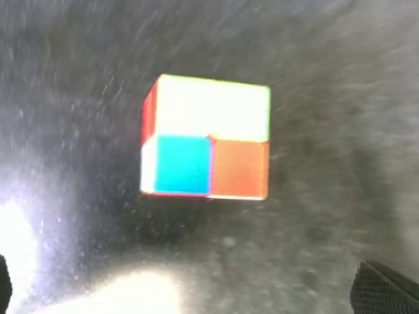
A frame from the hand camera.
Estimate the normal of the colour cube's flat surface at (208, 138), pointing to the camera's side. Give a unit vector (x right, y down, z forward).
(0.27, -0.06, -0.96)
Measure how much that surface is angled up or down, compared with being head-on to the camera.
up by 6 deg
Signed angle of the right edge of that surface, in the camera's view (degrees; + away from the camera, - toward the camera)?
15
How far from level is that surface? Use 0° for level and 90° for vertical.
1 deg
